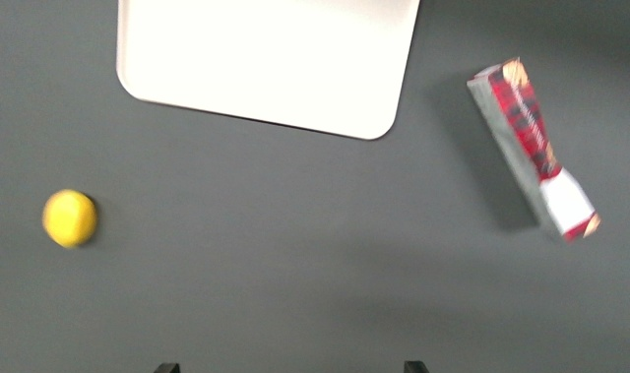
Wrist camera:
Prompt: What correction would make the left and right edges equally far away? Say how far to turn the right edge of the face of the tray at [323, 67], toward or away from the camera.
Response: turn it 3 degrees away from the camera

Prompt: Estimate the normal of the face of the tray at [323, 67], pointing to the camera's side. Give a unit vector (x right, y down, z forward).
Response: x=-0.07, y=0.09, z=-0.99

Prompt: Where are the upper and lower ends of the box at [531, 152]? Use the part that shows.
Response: [487, 66] and [574, 239]

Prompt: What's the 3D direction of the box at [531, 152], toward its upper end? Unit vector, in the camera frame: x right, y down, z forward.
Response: x=-0.56, y=-0.82, z=-0.11

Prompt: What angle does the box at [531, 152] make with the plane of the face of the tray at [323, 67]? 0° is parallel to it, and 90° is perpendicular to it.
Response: 4 degrees

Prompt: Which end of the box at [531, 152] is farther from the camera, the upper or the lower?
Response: the lower end

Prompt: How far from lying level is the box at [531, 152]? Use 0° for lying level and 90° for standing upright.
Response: 3 degrees

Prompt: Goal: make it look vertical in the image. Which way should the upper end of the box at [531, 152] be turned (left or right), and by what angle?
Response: turn it 27 degrees right

